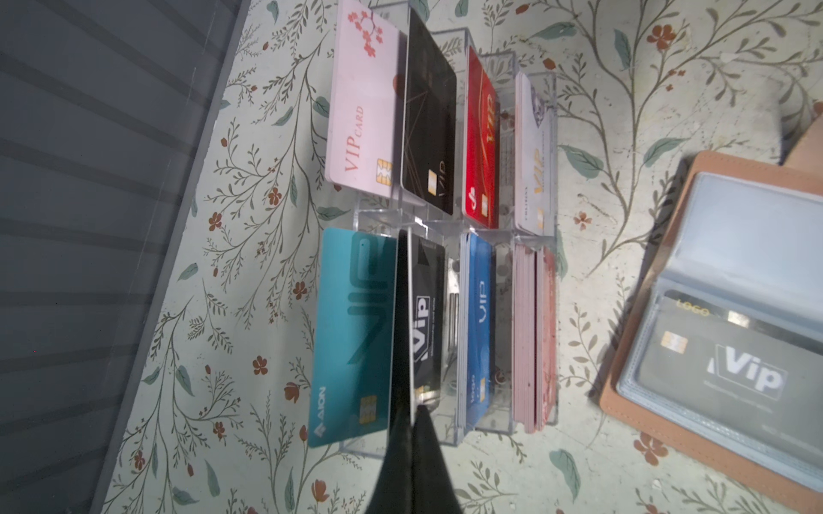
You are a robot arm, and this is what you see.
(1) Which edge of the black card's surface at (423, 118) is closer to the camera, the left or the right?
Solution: the left edge
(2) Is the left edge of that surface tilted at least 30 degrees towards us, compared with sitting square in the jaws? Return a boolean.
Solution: true
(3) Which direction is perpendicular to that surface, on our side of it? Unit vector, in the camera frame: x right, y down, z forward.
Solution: (0.80, -0.01, -0.59)
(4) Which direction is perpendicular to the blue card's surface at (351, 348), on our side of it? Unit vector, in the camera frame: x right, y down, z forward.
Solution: (0.43, -0.06, -0.90)
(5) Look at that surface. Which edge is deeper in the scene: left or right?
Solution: the right edge
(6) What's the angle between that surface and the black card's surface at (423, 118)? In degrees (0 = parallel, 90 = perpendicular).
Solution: 28 degrees
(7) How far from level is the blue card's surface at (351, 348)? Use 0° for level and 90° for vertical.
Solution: 43 degrees
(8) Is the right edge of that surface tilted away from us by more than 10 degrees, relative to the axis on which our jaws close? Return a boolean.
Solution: true
